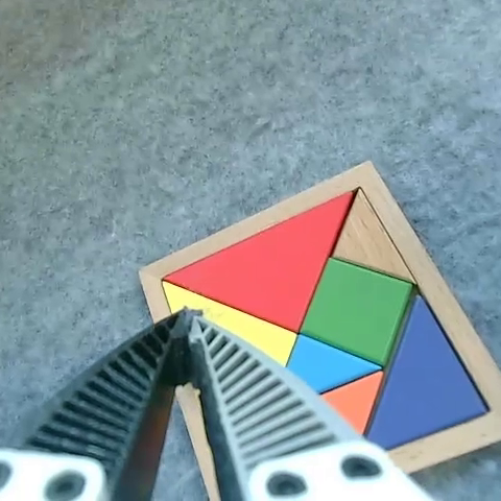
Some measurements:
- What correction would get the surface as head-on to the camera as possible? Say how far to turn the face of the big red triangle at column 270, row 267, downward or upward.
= turn it down by 18°
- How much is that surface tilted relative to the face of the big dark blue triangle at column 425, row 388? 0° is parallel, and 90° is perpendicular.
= 3°
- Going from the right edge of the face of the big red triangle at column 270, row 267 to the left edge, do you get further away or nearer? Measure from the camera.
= further away
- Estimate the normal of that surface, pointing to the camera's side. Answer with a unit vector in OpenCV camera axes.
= x=-0.19, y=-0.33, z=-0.92
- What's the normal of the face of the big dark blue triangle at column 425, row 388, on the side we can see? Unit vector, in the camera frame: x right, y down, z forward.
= x=-0.15, y=-0.31, z=-0.94
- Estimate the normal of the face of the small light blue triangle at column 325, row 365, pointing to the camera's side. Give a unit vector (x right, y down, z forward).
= x=-0.18, y=-0.32, z=-0.93
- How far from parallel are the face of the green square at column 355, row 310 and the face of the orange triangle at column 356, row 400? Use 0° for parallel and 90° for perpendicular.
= 3°
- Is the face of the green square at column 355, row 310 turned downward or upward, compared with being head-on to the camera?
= up
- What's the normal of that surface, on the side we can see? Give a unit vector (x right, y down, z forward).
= x=-0.17, y=-0.32, z=-0.93
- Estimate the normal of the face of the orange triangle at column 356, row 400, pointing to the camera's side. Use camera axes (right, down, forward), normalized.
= x=-0.14, y=-0.29, z=-0.95
